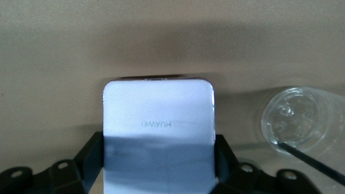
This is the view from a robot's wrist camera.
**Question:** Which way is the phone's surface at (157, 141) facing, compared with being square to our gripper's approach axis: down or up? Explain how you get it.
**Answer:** Normal (right, down, forward): (-0.05, 0.04, -1.00)
Fingers: (0.00, -0.27, 0.96)
Result: Up

